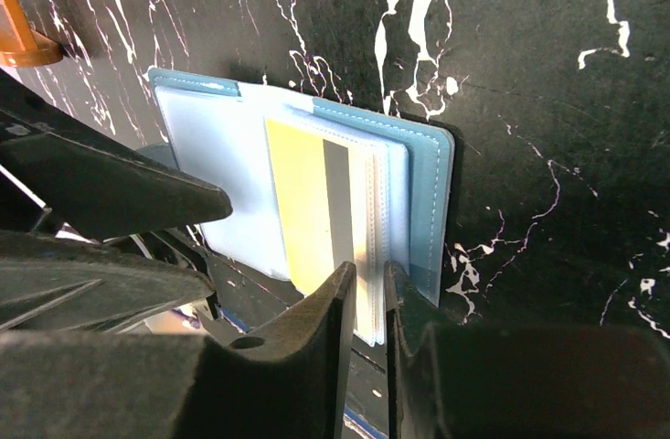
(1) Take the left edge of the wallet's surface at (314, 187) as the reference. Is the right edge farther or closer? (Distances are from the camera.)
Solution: Closer
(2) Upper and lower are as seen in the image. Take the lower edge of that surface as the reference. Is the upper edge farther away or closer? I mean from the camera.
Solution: Closer
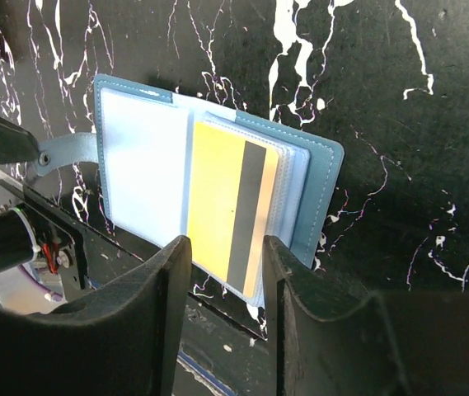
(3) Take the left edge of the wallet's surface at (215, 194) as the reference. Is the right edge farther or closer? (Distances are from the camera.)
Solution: Closer
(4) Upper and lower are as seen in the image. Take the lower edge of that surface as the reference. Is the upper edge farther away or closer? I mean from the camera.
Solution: Closer
